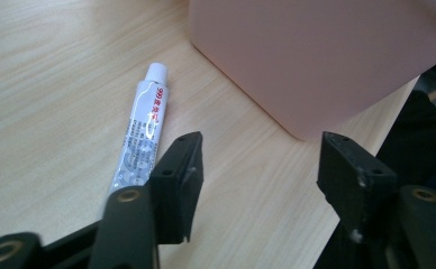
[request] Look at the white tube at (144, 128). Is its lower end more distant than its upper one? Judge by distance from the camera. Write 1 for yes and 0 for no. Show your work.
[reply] Ends: lower (128, 195); upper (159, 63)
Axis, upper to lower (right, down, forward): [-0.13, 0.94, -0.31]
Result: 0
